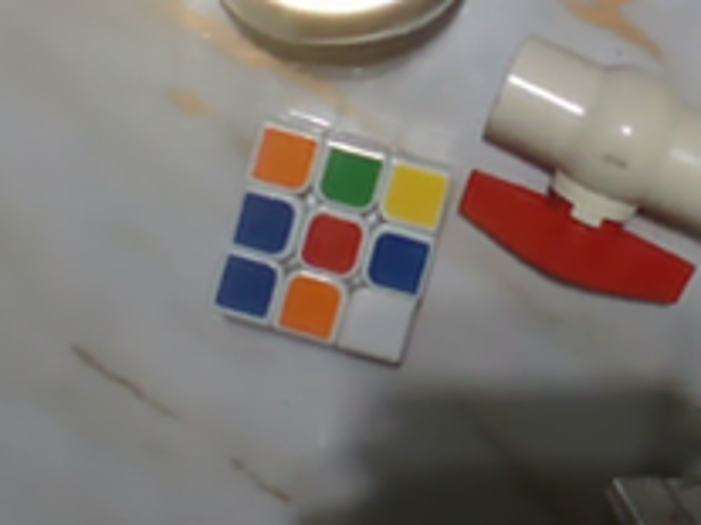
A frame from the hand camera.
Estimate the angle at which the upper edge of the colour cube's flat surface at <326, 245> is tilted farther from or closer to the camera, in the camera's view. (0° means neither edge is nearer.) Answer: closer by 8°
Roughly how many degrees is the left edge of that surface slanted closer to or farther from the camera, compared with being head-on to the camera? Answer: farther by 2°
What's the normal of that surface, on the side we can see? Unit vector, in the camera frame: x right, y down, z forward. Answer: [-0.02, 0.15, -0.99]
